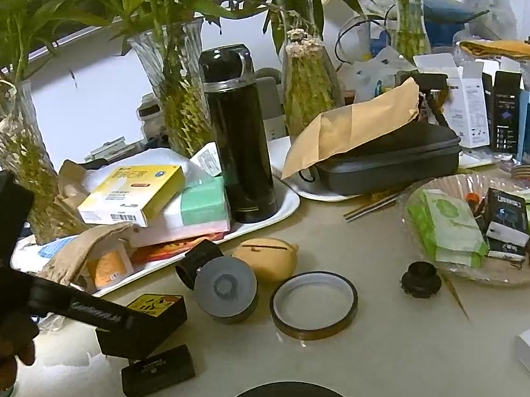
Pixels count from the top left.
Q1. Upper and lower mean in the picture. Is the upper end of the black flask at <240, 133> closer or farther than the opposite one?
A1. closer

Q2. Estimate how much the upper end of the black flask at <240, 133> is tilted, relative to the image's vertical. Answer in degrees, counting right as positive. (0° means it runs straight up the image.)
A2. -10

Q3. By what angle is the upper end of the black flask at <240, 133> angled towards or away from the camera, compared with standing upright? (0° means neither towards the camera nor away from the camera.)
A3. 0°

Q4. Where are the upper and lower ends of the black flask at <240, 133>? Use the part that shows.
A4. <226, 46> and <256, 222>

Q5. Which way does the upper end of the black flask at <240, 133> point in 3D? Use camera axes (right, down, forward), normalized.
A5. x=-0.14, y=-0.89, z=-0.44

